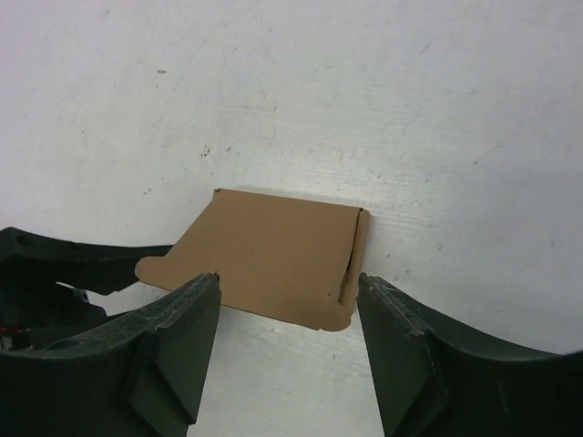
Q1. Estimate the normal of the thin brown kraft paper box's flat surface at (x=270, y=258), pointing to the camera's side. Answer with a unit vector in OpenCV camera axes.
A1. [-0.10, -0.77, -0.63]

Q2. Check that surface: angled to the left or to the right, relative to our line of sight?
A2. Left.

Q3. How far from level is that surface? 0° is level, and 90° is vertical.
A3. 46°.

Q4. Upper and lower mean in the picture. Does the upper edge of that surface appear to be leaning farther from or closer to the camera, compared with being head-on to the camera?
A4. Farther.

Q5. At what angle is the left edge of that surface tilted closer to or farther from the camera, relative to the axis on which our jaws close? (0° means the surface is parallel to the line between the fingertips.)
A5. Farther by 6°.

